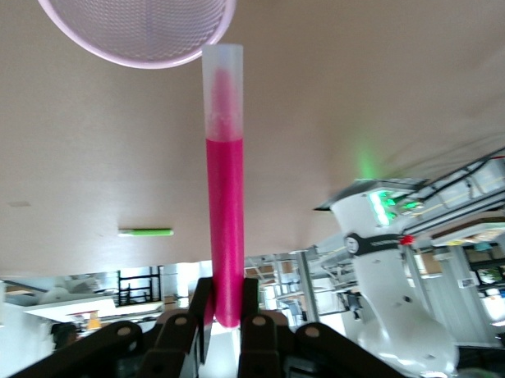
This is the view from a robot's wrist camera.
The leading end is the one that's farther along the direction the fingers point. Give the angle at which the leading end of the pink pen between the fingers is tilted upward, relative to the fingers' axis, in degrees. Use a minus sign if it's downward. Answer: -74
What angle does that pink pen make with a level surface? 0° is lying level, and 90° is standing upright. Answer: 43 degrees
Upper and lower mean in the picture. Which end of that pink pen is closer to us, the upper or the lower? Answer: upper
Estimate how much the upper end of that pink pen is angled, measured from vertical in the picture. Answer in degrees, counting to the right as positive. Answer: -2
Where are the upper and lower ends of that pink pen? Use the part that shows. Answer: column 221, row 44 and column 229, row 327
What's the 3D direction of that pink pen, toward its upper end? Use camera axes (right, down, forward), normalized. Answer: [0.01, -0.91, -0.41]
